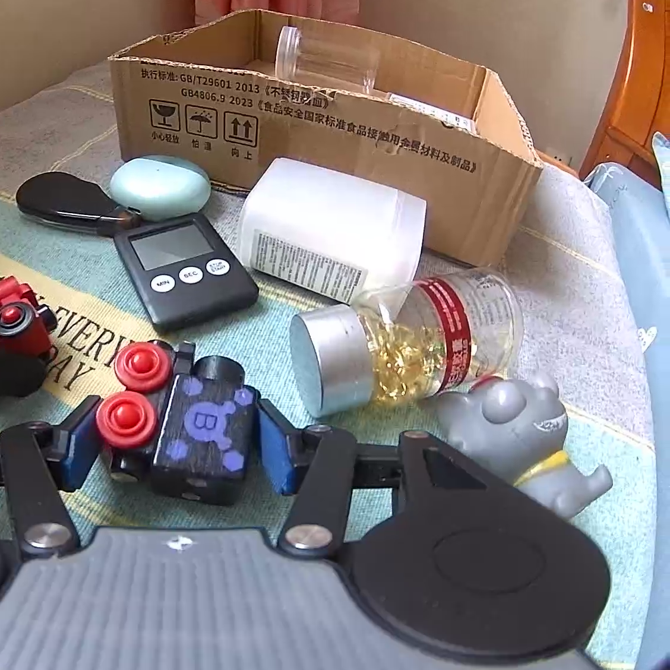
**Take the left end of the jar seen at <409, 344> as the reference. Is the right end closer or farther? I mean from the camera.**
Farther

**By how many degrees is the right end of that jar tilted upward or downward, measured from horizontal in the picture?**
16 deg upward

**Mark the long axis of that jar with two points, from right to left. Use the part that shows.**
<521, 309> and <294, 374>

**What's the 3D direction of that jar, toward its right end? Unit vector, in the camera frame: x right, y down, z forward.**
[0.94, -0.22, 0.27]

